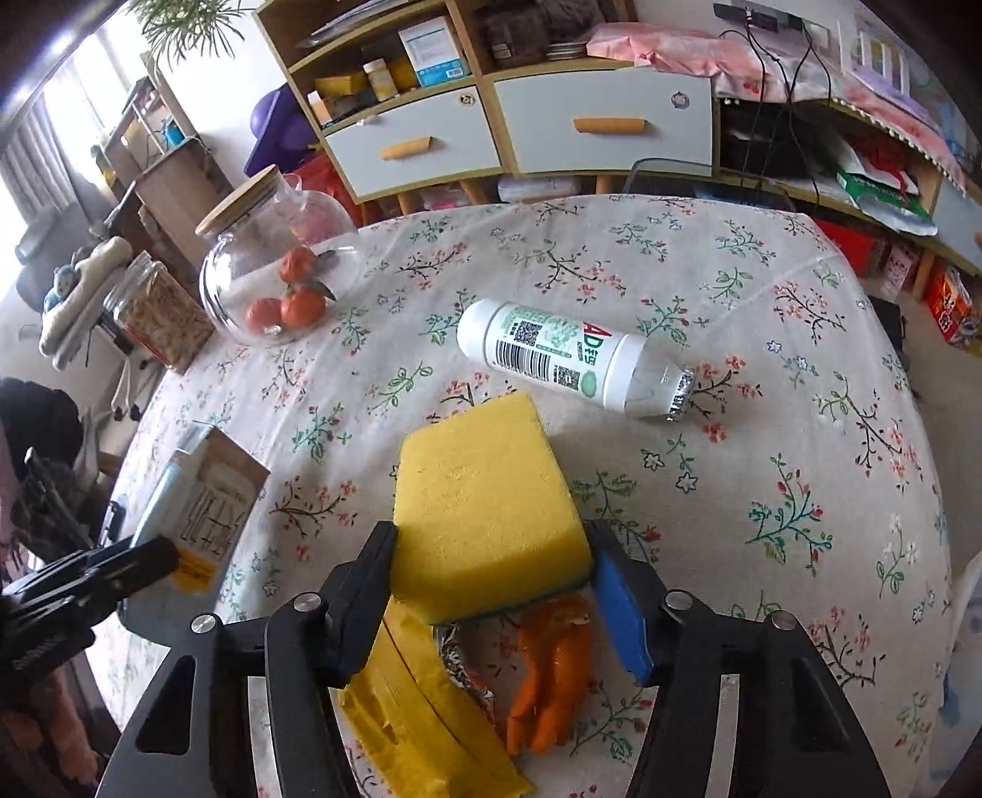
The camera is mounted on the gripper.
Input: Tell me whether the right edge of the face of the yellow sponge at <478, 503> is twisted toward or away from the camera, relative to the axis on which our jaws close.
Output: Toward.
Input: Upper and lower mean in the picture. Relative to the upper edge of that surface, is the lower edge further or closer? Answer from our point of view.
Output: Closer.
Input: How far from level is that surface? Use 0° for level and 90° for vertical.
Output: 21 deg.
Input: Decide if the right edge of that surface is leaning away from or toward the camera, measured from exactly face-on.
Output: Toward.
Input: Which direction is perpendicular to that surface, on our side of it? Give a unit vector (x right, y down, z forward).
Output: x=-0.30, y=-0.79, z=-0.53
